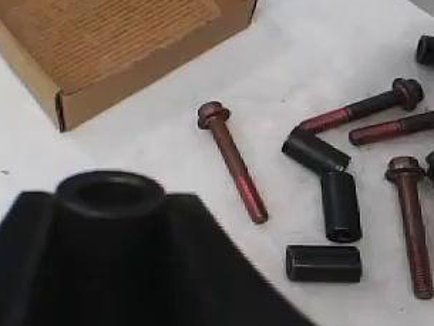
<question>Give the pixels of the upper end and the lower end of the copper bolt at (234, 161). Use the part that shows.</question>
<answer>(206, 103) and (262, 222)</answer>
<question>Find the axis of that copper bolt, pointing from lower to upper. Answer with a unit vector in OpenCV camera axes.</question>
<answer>x=-0.38, y=-0.86, z=0.35</answer>
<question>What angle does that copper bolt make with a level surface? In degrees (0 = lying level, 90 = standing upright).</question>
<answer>5 deg</answer>
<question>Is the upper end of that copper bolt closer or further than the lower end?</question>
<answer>further</answer>
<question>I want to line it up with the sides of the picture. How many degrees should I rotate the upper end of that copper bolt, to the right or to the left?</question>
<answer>turn it to the right by 25 deg</answer>
